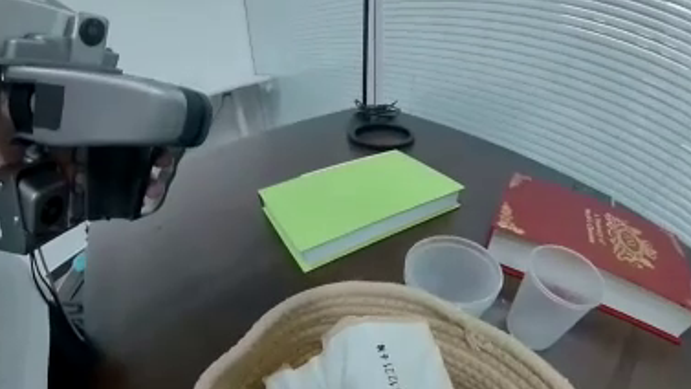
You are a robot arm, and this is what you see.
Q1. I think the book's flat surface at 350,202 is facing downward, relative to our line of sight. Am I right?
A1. no

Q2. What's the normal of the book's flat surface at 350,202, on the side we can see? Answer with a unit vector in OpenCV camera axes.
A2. [-0.06, -0.86, -0.50]

